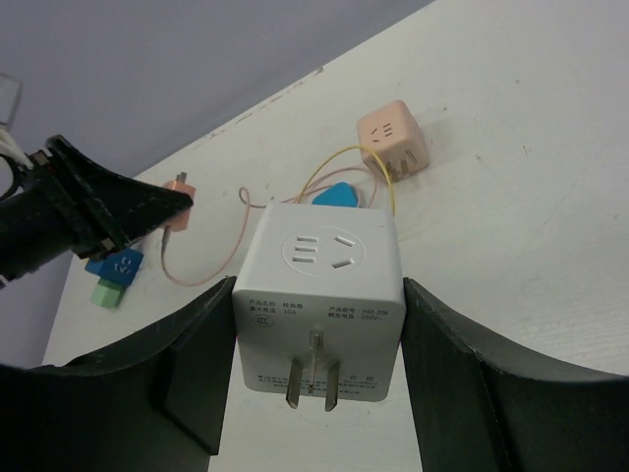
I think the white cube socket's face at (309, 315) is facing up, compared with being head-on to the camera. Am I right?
No
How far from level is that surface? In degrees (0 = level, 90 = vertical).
65 deg
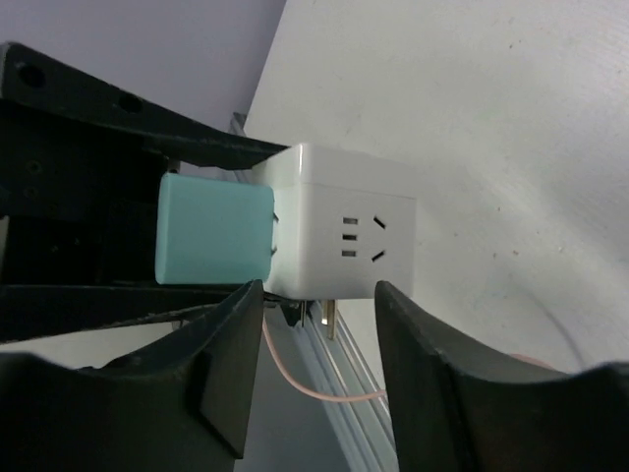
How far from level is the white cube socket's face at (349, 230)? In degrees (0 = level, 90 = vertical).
80 deg
